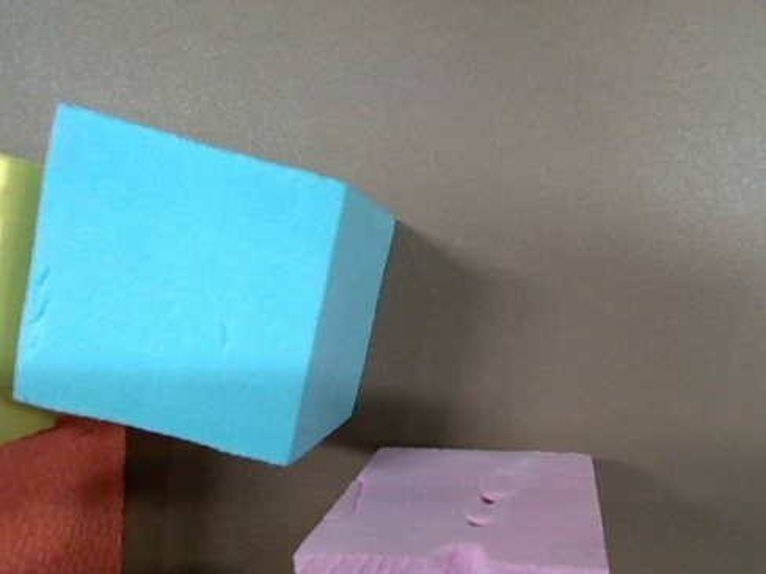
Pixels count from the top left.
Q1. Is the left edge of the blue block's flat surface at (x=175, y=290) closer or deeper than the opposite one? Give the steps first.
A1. Normal (right, down, forward): [-0.16, -0.07, -0.98]
Result: Deeper.

